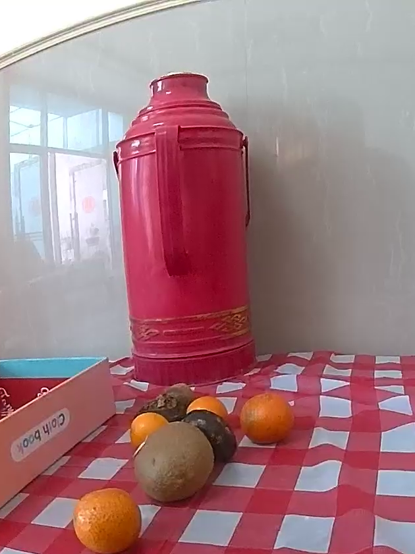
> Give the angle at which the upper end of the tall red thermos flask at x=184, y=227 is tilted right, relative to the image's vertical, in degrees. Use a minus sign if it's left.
-2
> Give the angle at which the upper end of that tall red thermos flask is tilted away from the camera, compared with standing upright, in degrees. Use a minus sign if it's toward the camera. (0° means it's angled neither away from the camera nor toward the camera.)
-1
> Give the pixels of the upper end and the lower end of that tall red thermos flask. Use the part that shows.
x=183, y=73 and x=193, y=384
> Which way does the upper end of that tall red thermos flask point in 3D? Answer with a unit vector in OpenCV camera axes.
[-0.06, -0.99, -0.11]
